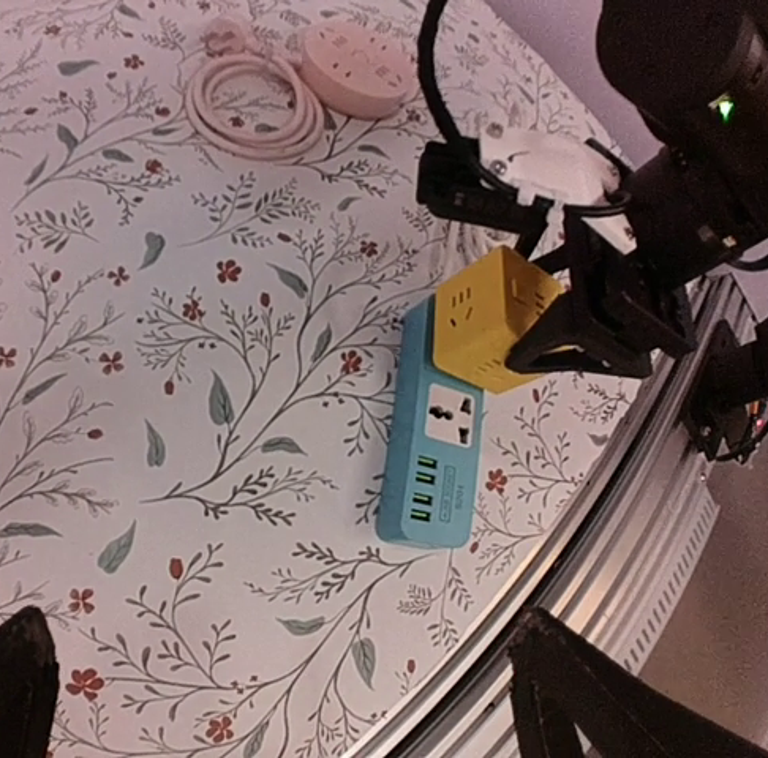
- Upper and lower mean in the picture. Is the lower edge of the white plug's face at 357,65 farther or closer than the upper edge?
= Closer
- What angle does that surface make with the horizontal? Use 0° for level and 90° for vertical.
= 1 degree
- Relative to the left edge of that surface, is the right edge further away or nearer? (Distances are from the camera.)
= Further away
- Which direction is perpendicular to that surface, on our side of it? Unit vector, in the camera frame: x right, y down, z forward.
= x=0.45, y=-0.27, z=-0.85
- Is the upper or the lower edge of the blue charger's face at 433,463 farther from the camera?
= Upper
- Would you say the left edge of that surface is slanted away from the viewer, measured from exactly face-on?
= No
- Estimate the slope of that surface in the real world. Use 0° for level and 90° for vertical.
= 1 degree
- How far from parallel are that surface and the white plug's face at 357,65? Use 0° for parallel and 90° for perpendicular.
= 1 degree
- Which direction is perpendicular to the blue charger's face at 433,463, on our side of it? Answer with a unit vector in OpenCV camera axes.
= x=0.46, y=-0.26, z=-0.85
